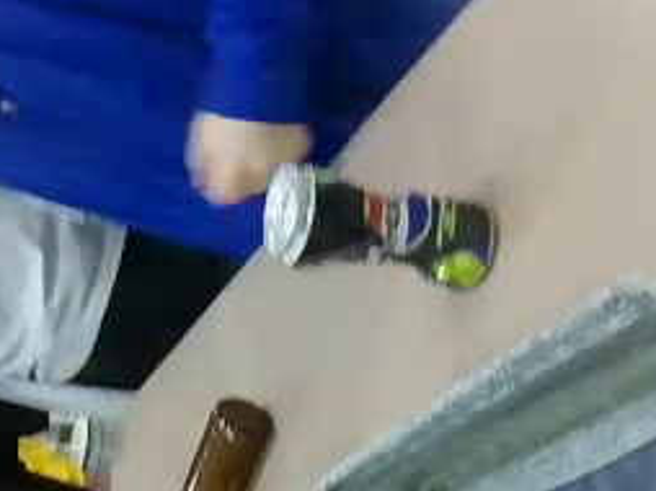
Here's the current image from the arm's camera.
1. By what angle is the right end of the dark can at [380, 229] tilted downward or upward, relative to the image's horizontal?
Down by 10°.
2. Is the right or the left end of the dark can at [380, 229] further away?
Right.
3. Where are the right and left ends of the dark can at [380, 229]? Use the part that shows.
[496, 251] and [264, 210]
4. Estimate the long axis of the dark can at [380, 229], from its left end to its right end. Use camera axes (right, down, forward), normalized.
[0.91, 0.14, 0.38]
